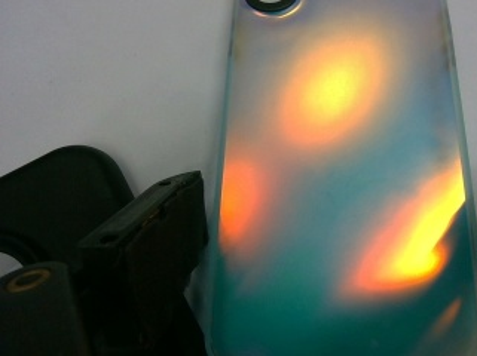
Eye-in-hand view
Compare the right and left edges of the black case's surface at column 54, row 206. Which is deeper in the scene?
left
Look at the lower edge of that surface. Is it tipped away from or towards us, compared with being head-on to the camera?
towards
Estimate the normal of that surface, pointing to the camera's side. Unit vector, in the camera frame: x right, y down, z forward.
(-0.19, -0.28, -0.94)
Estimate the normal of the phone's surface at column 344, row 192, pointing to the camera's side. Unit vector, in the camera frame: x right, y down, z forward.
(-0.20, -0.28, -0.94)
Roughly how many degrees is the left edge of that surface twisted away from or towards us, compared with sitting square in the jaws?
1° towards
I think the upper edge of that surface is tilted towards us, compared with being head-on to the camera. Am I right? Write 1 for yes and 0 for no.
0
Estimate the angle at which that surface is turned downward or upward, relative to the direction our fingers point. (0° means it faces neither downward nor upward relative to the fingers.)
34° up
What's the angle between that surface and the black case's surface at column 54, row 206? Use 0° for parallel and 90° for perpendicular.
1°
